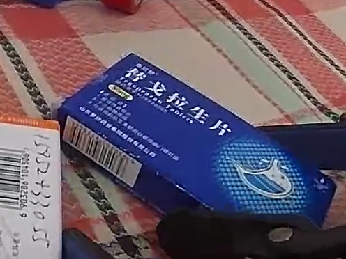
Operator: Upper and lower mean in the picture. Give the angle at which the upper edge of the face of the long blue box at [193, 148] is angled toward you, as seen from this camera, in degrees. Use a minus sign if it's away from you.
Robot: -47
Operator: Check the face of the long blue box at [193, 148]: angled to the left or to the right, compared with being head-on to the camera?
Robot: to the right
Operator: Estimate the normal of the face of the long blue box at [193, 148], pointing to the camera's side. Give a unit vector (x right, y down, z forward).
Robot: x=0.29, y=-0.72, z=-0.63
